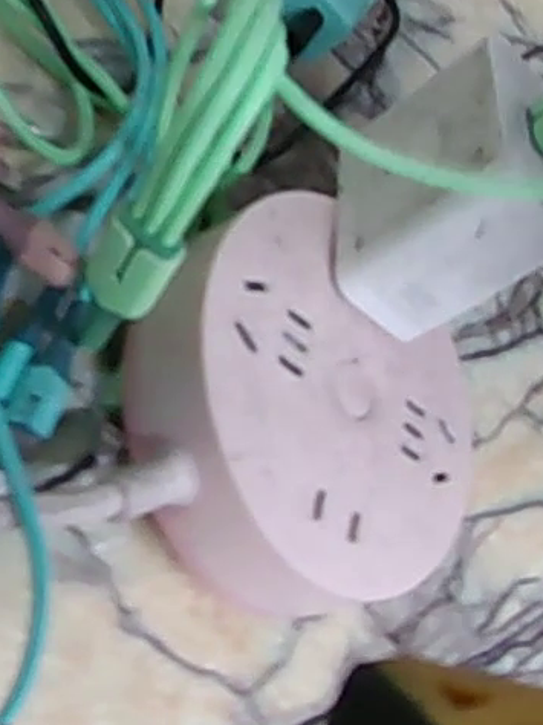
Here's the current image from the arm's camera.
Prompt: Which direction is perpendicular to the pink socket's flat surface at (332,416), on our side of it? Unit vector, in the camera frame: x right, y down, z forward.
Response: (0.70, -0.28, -0.66)

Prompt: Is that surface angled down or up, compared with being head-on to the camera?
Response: Up.

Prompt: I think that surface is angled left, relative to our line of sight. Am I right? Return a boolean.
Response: False

